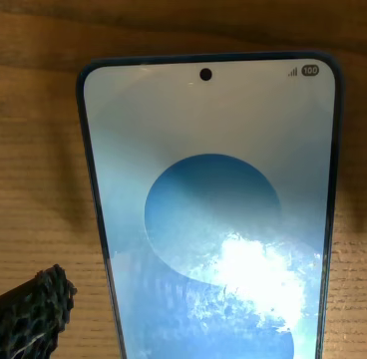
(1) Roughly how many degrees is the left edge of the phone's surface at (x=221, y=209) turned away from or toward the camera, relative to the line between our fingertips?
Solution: Away by 1 degree
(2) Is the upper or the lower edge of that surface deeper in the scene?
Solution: Lower
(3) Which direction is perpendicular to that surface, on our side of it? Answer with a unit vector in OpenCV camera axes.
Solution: x=-0.14, y=0.31, z=-0.94
